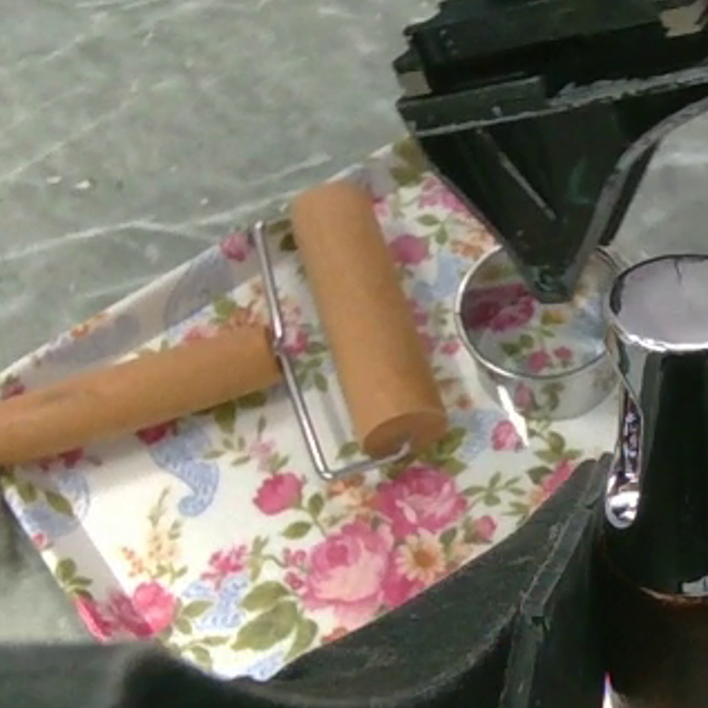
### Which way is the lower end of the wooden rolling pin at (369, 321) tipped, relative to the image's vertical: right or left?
right

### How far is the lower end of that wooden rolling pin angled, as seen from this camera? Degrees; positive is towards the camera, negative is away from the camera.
37

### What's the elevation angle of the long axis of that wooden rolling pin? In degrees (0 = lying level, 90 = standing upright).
2 degrees

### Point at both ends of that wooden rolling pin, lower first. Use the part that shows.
(413, 452) and (323, 184)

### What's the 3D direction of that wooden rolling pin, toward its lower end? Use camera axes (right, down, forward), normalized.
(0.24, 0.78, -0.57)

